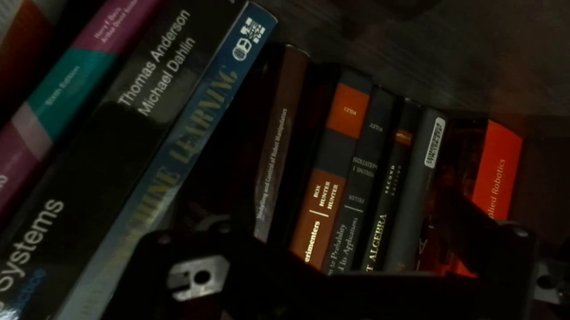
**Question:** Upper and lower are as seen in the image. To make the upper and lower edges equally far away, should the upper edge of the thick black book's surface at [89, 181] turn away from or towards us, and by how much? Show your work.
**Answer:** Normal (right, down, forward): x=0.46, y=0.01, z=-0.89
Result: turn it 4 deg away from us

